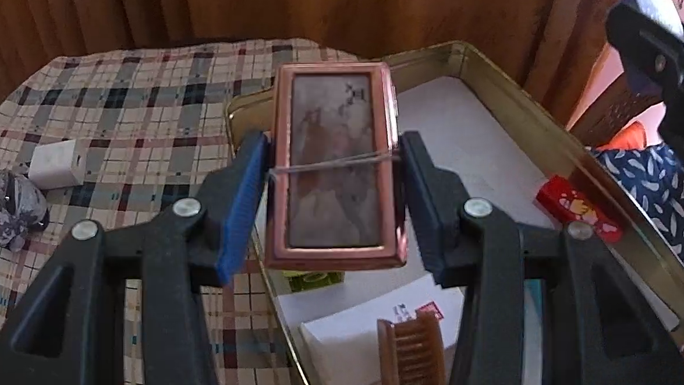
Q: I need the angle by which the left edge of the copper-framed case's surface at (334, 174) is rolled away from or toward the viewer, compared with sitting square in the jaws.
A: away by 1°
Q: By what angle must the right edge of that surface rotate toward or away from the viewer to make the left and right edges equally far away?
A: 0°
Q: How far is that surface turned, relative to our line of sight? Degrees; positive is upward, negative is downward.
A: 17
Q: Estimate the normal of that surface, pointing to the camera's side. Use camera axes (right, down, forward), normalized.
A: [0.03, -0.24, -0.97]
